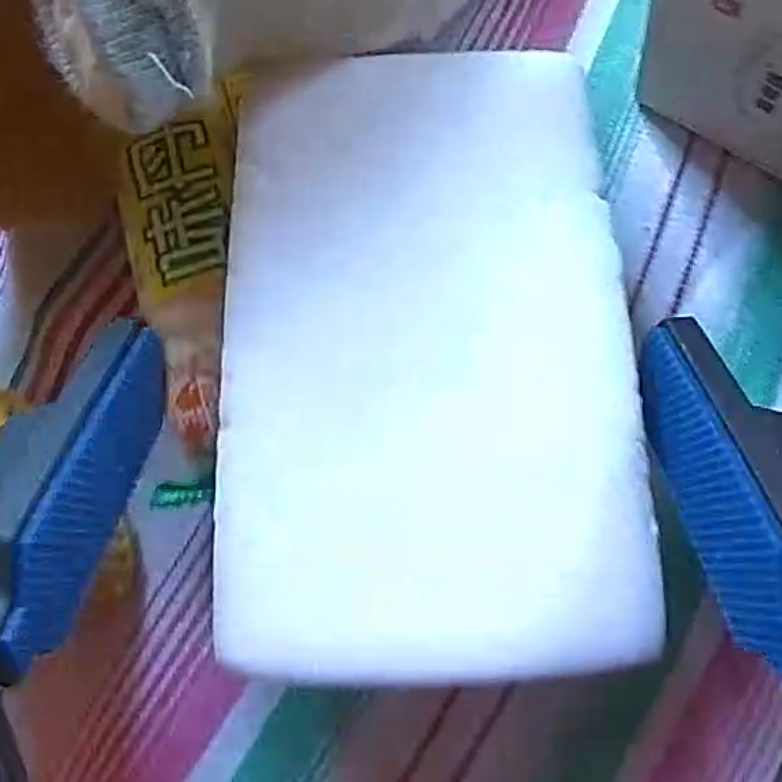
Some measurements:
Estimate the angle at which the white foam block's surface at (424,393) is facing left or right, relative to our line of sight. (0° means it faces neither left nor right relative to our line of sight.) left by 2°
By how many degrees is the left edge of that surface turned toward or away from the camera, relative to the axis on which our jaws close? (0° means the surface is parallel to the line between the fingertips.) away from the camera by 4°
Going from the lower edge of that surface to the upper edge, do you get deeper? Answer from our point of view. yes
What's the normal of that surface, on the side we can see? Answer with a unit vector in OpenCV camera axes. (-0.07, -0.25, -0.97)
